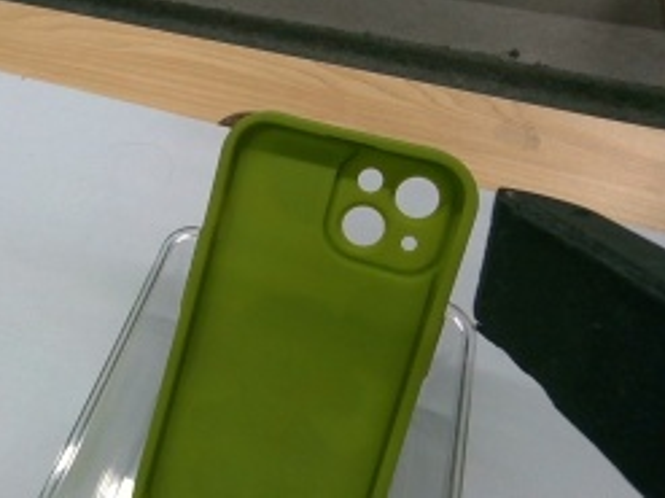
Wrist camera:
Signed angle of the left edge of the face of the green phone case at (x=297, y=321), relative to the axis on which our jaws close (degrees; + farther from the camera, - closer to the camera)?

16

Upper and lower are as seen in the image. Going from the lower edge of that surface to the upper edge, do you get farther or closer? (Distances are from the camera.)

Closer.

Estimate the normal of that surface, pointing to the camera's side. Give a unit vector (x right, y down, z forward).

[0.02, 0.12, -0.99]

